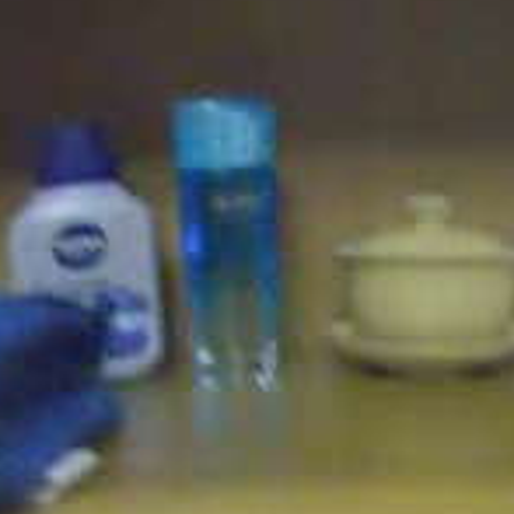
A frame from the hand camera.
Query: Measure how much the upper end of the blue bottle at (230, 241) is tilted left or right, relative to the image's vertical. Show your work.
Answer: Ends: upper (223, 96); lower (240, 388)
Result: left by 3°
